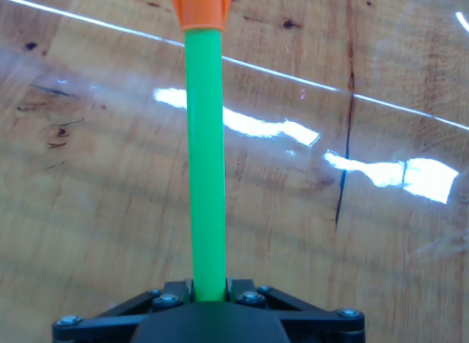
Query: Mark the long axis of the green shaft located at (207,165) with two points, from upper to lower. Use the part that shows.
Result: (203,29) and (211,300)
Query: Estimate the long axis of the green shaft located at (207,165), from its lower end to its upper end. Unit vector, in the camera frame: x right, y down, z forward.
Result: (-0.02, -0.99, -0.10)
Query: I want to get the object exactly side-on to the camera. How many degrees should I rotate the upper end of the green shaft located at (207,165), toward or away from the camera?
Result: Turn it away from the camera by 6°.
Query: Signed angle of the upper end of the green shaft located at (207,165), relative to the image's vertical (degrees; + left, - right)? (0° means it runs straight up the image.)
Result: 2
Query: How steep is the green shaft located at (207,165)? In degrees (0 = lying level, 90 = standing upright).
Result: 27°.
